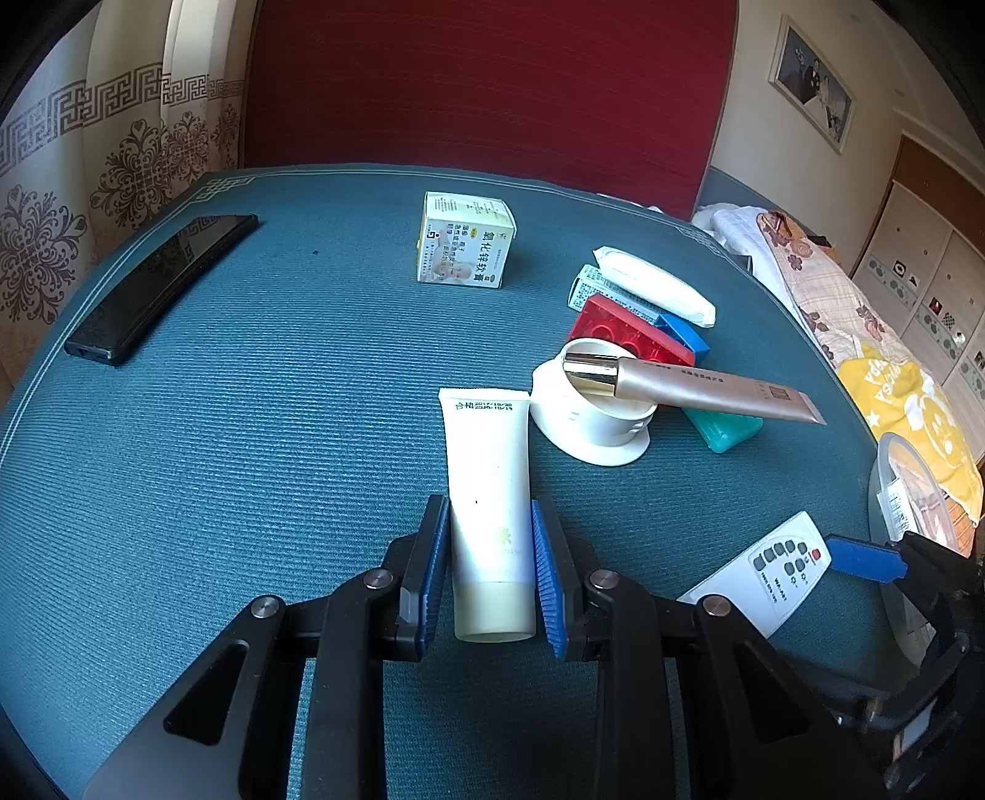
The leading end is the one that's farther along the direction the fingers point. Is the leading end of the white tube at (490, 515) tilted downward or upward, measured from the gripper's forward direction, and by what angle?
42 degrees up
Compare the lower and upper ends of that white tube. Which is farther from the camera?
Upper
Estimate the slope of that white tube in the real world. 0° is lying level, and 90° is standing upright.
6 degrees
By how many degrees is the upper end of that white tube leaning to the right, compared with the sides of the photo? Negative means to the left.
-3
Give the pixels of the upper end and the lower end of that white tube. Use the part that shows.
(483, 386) and (498, 642)
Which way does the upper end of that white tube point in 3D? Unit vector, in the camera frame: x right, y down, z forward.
x=-0.06, y=-0.82, z=0.57
